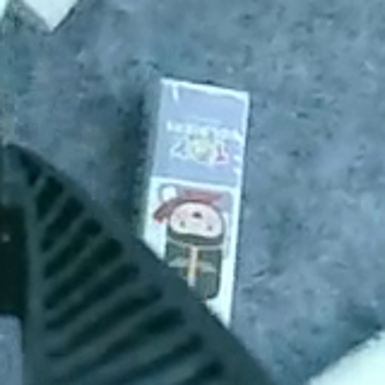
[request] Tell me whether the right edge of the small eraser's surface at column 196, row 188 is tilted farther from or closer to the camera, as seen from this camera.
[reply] Farther.
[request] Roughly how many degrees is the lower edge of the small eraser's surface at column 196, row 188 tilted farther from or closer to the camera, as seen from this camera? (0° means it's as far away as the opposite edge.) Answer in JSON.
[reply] {"direction": "closer", "degrees": 1}
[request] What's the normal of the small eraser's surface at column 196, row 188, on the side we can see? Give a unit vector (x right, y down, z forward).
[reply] (0.25, -0.02, -0.97)
